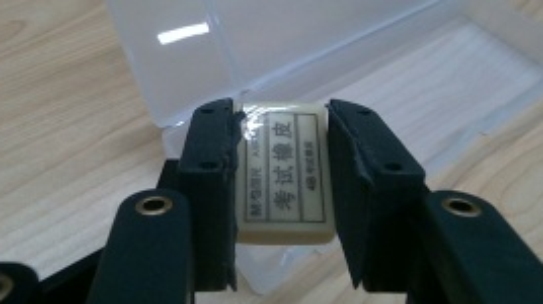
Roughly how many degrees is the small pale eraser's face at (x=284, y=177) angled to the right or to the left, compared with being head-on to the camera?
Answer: 7° right.
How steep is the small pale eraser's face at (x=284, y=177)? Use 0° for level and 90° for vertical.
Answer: 6°.
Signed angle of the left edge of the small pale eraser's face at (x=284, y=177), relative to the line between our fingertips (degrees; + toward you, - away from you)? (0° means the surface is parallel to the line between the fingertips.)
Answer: 1
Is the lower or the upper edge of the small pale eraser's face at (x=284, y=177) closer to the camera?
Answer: Lower.
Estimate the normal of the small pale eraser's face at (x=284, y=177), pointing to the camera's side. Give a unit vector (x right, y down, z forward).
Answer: [0.09, -0.49, -0.87]
